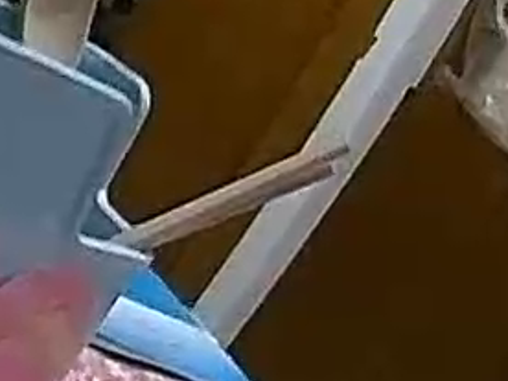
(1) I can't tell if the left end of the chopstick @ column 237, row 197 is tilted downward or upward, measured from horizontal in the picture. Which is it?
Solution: downward
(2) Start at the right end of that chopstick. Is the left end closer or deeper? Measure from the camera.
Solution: closer
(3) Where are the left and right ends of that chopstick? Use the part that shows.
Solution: column 125, row 245 and column 348, row 151
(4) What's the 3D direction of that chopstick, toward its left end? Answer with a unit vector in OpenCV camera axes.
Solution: [-0.91, 0.38, -0.18]
